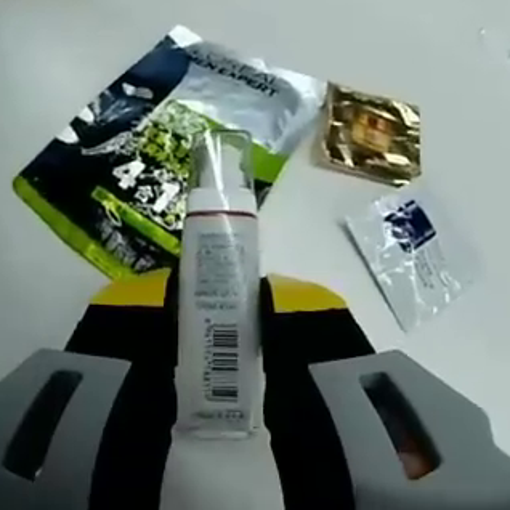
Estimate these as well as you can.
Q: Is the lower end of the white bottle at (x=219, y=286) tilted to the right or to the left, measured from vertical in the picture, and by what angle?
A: 2 deg left
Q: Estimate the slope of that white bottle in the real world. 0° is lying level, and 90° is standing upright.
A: 1 deg
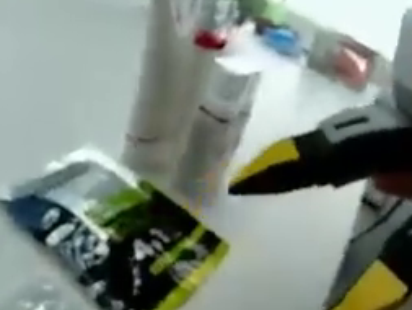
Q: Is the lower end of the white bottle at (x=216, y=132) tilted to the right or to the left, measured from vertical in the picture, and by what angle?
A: 20 deg left
